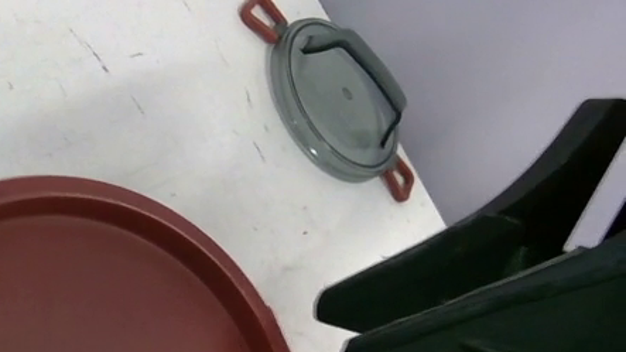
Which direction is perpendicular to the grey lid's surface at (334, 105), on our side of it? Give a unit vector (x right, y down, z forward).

x=0.69, y=-0.39, z=-0.61

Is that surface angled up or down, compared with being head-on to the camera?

up

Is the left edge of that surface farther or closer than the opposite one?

closer

